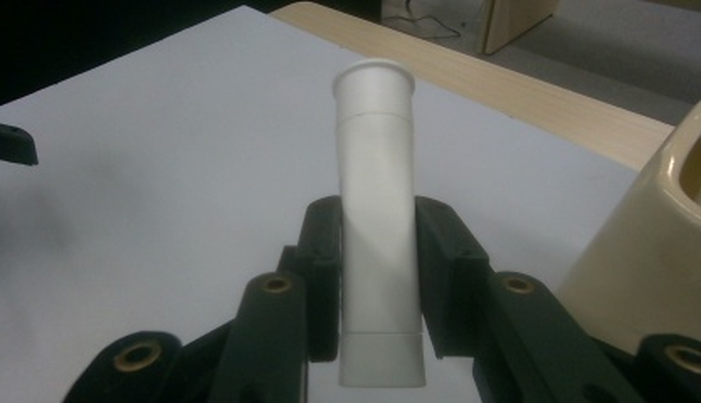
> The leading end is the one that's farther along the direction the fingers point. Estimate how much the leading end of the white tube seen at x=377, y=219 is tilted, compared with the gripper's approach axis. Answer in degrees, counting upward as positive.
53
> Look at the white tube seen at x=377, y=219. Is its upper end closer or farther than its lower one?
farther
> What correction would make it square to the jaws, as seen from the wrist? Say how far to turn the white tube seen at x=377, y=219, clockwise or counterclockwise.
0°
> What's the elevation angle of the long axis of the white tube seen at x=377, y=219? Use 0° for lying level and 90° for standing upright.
22°
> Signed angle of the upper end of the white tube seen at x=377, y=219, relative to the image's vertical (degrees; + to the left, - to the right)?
2
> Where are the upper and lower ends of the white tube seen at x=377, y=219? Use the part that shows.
x=371, y=59 and x=382, y=387
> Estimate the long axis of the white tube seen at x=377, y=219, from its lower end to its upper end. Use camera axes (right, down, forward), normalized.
(-0.01, -0.94, 0.33)
